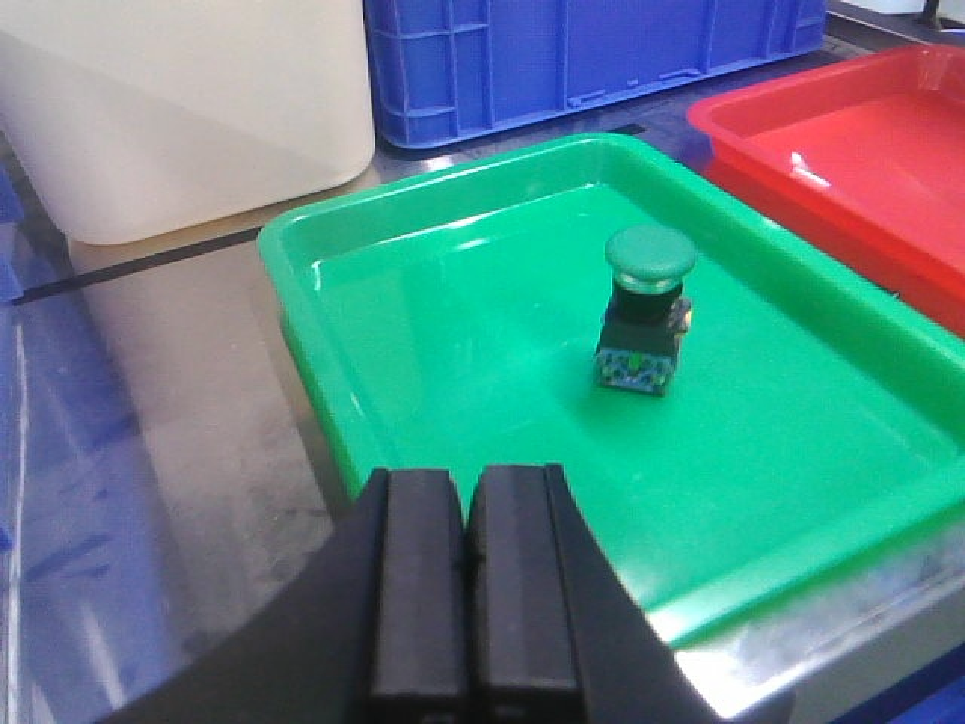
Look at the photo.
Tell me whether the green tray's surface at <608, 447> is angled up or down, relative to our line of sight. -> Up
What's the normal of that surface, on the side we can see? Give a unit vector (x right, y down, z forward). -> x=-0.06, y=-0.74, z=-0.67
